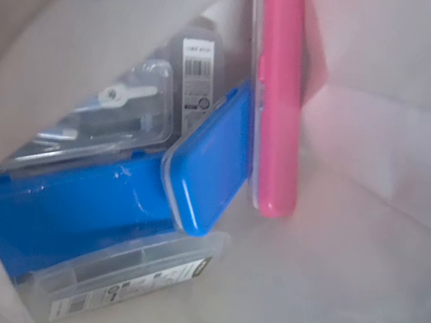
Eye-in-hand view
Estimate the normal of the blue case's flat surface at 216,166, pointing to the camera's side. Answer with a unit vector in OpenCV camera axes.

[0.83, 0.02, -0.56]

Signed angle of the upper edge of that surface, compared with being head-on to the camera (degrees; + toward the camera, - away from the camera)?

3

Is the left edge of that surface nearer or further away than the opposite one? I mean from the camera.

Nearer

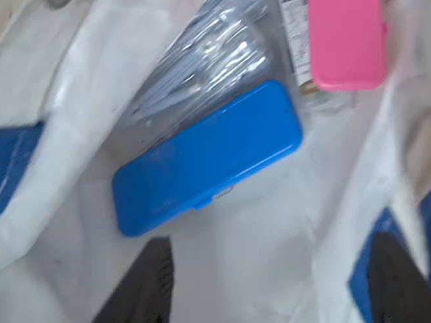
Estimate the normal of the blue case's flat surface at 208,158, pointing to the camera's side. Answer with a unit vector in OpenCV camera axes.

[-0.41, 0.00, -0.91]

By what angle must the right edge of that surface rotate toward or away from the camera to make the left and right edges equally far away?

Turn it 25 degrees away from the camera

